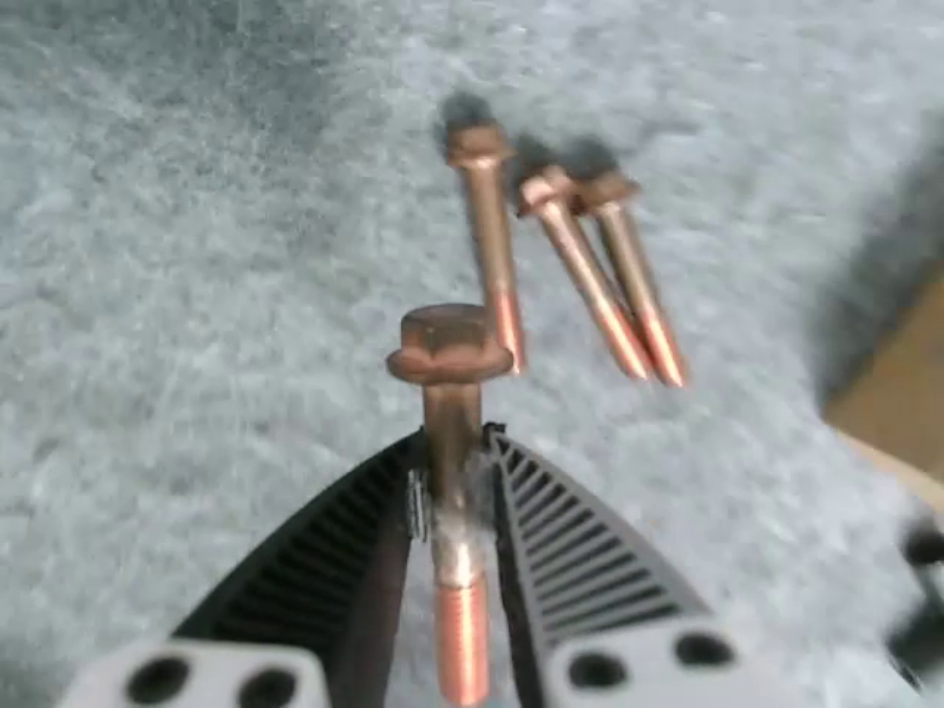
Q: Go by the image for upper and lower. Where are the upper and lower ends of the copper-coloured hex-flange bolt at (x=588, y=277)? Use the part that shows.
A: (x=535, y=173) and (x=641, y=379)
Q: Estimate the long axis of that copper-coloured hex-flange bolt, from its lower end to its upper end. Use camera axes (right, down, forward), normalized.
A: (-0.49, -0.79, -0.36)
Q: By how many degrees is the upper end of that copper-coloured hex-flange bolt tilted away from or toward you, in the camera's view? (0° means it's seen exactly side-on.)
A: 21 degrees toward me
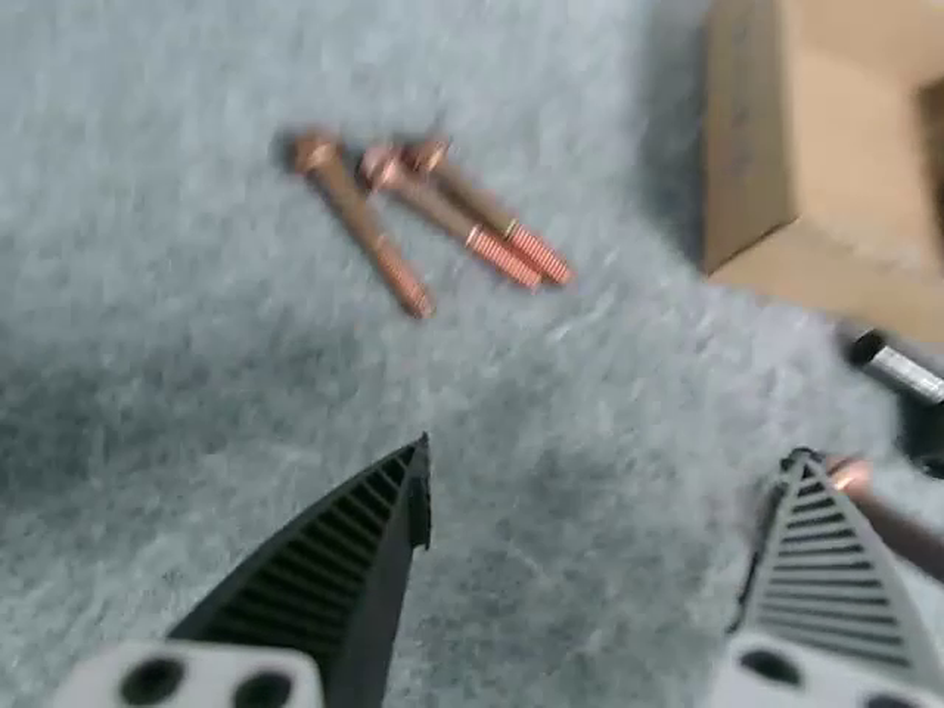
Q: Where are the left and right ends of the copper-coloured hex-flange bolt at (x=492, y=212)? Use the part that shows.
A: (x=411, y=141) and (x=569, y=280)
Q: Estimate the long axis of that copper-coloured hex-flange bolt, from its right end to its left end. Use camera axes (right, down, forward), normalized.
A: (-0.76, -0.65, -0.06)
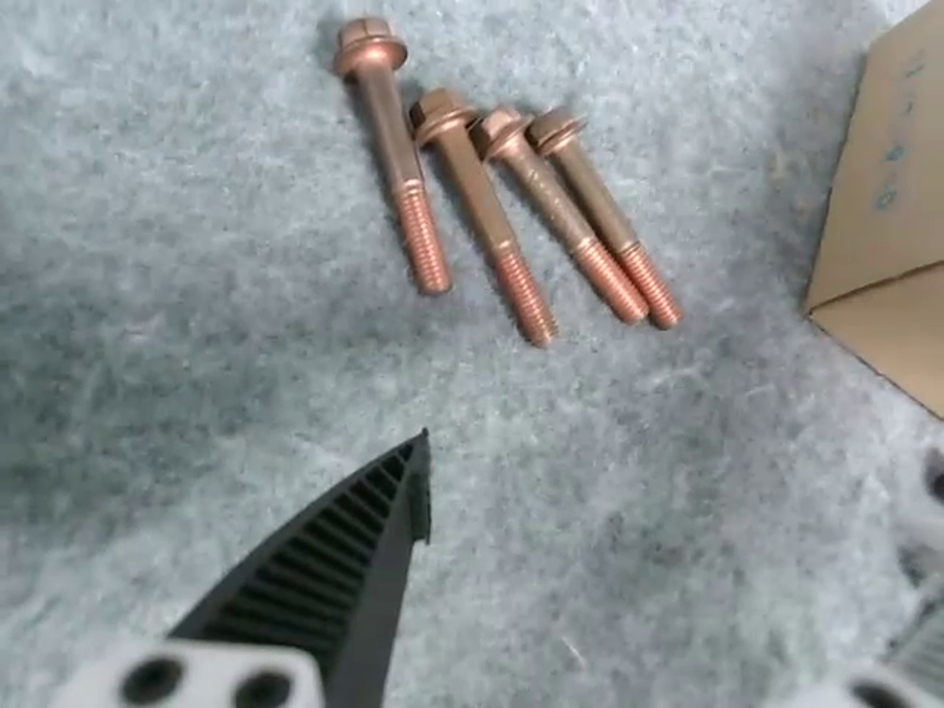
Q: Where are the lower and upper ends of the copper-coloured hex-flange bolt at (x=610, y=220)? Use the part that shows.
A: (x=677, y=323) and (x=541, y=114)
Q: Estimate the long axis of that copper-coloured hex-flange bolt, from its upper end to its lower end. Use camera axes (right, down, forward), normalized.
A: (0.56, 0.82, 0.09)
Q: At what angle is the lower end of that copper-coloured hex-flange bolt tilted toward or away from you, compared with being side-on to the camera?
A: 2 degrees away from me
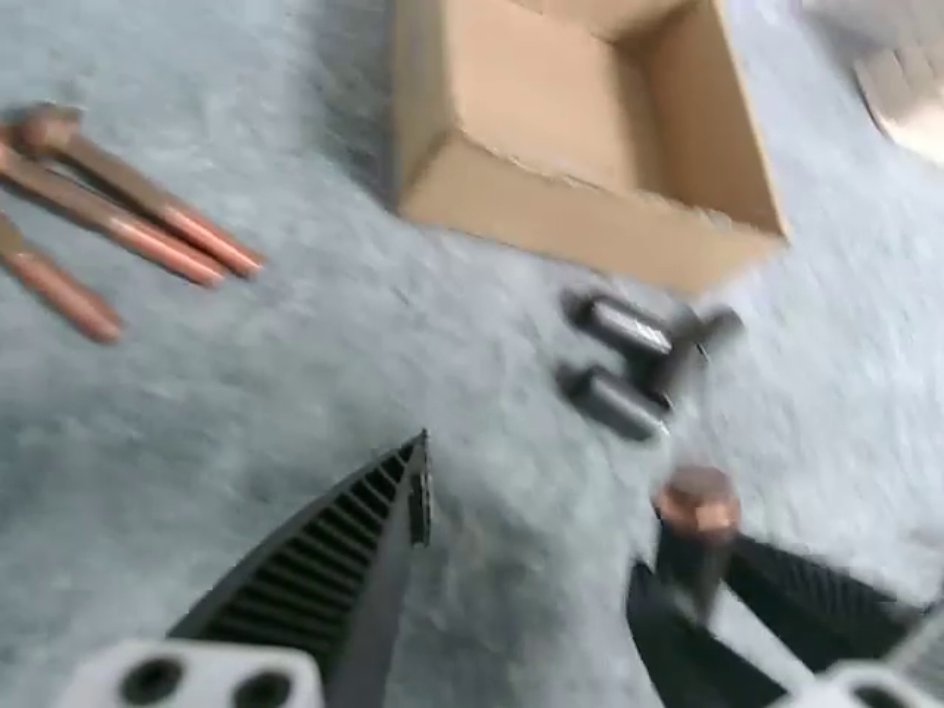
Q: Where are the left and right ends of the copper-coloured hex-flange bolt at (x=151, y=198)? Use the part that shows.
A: (x=27, y=114) and (x=258, y=270)
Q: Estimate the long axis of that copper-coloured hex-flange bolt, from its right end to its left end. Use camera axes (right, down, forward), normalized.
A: (-0.79, -0.56, -0.25)
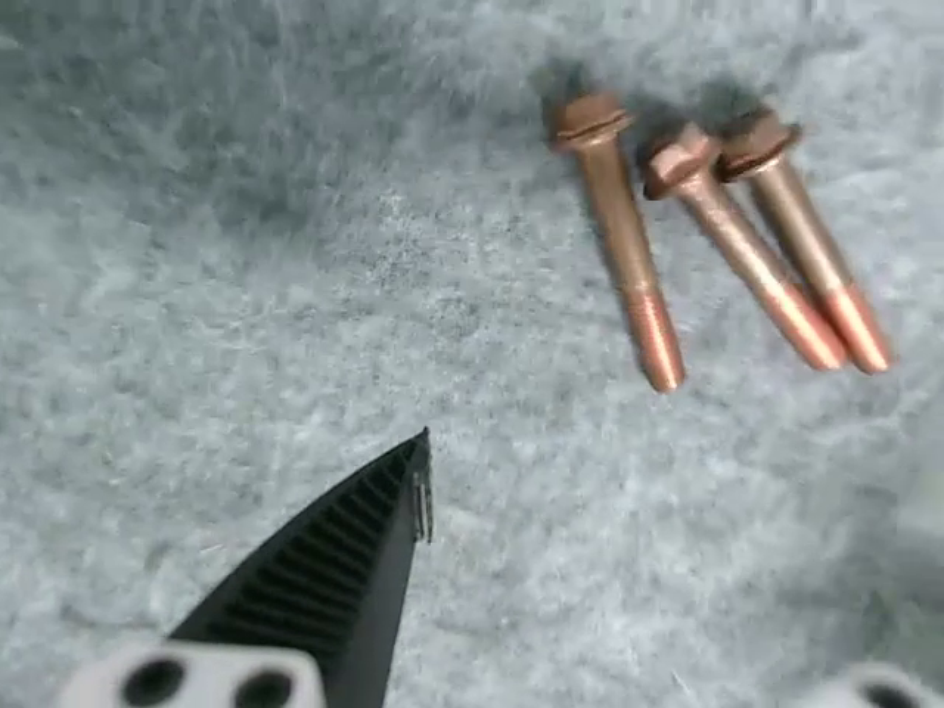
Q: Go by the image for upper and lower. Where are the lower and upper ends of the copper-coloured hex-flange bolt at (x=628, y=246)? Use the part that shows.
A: (x=670, y=390) and (x=584, y=96)
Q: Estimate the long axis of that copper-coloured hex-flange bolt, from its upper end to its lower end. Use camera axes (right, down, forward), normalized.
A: (0.34, 0.90, 0.28)
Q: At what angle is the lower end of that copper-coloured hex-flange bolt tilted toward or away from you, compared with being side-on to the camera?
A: 13 degrees away from me
